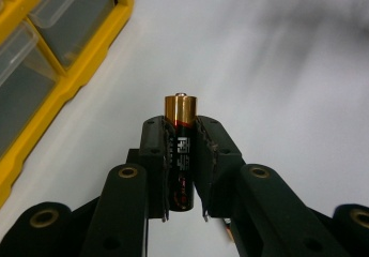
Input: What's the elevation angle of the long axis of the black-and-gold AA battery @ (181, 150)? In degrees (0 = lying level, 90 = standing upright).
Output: 21 degrees.
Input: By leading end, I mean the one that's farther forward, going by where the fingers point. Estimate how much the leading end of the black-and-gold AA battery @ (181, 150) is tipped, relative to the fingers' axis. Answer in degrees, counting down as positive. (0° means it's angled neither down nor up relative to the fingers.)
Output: -73
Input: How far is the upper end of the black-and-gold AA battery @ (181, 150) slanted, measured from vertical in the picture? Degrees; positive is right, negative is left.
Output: 1
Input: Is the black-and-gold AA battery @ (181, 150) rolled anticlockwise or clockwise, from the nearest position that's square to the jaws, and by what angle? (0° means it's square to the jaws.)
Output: Clockwise by 1 degree.
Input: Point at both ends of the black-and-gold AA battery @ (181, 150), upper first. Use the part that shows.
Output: (182, 93) and (179, 210)
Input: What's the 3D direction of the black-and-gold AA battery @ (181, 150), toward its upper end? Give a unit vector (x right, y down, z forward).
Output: (0.02, -1.00, 0.00)
